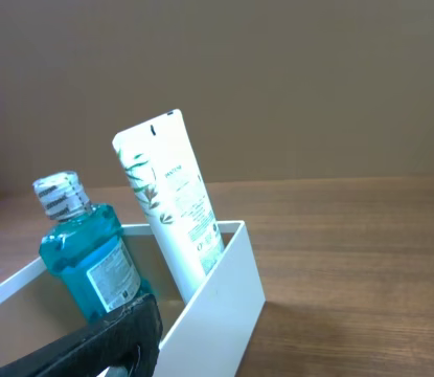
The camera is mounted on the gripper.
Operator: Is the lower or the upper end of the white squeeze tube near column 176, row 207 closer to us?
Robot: Upper.
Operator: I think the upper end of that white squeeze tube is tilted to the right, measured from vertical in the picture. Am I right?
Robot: No.
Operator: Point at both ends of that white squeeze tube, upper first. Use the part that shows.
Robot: column 146, row 115 and column 205, row 294
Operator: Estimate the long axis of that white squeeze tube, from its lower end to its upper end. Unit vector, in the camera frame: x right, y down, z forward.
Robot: x=-0.26, y=-0.93, z=-0.25
